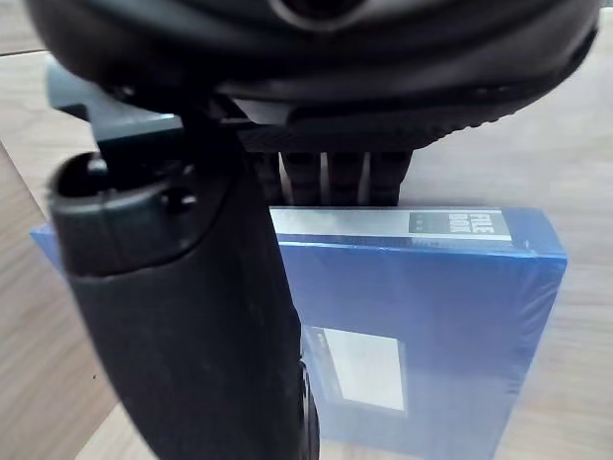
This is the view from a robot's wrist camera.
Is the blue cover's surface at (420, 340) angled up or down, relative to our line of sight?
down

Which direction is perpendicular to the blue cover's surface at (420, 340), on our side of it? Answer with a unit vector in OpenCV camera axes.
x=-0.21, y=0.60, z=-0.77

